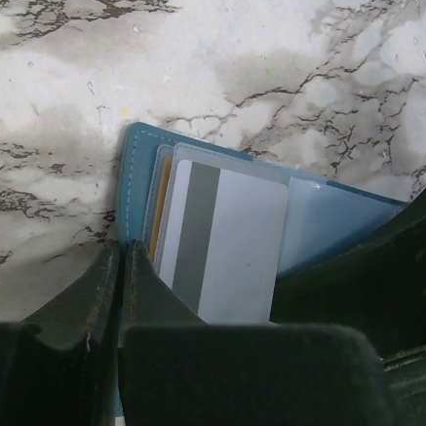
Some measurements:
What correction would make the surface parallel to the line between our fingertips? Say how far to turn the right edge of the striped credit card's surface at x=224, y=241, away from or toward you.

turn it 23° toward me

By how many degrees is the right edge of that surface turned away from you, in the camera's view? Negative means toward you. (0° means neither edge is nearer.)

34

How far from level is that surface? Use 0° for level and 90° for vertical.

2°

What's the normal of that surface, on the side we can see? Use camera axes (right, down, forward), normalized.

(0.54, 0.05, -0.84)

